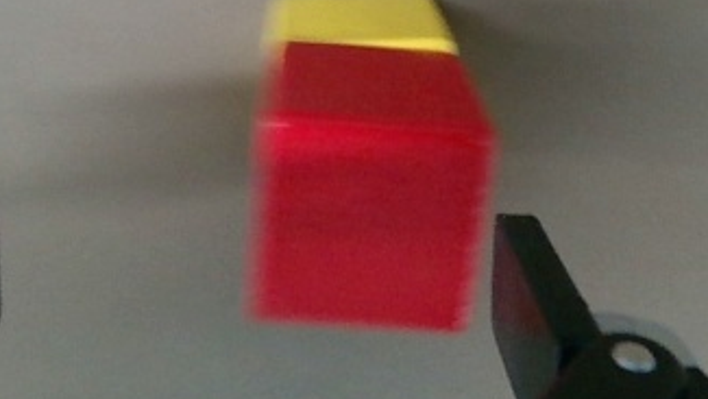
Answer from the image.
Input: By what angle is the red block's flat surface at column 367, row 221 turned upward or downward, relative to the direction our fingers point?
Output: 7 degrees down
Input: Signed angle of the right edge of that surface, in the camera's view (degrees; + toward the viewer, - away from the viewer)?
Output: -2
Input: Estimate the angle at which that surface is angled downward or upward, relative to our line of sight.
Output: 32 degrees down
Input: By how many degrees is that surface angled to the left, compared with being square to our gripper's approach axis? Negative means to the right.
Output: 2
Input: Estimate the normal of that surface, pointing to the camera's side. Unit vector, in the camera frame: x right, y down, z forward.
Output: [0.01, 0.51, -0.86]
